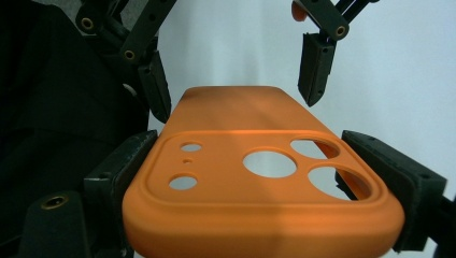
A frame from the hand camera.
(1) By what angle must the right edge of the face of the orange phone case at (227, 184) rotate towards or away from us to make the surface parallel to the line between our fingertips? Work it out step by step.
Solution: Normal (right, down, forward): [0.02, -0.89, -0.45]
Line between the fingertips: [1.00, 0.01, 0.01]
Result: Turn it 1° towards us
